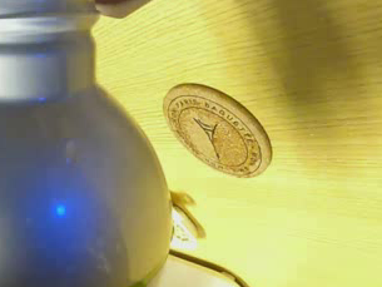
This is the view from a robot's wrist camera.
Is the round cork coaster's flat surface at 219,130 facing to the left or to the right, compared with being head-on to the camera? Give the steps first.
Normal (right, down, forward): x=-0.49, y=0.70, z=-0.51
Result: Left
